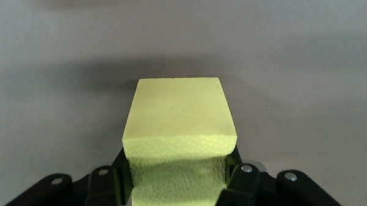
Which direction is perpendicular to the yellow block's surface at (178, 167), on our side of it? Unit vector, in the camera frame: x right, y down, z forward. (0.03, 0.49, -0.87)
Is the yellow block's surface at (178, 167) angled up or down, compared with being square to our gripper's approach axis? Down
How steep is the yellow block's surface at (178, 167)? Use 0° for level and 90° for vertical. 13 degrees
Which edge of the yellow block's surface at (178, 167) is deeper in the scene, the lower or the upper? The lower edge
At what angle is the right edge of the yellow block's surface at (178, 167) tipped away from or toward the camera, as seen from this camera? 2 degrees away from the camera
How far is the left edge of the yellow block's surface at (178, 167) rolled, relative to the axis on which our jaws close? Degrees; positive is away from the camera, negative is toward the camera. -4
